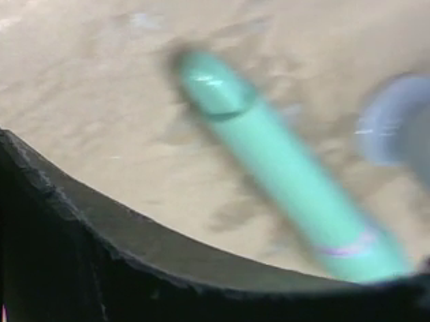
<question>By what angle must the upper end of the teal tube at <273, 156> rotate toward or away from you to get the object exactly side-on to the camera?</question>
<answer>turn it 49° away from me</answer>
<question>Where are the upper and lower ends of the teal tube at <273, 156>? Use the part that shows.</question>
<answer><185, 53> and <384, 282></answer>
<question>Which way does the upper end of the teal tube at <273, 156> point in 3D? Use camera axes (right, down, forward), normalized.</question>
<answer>x=-0.44, y=-0.55, z=-0.71</answer>
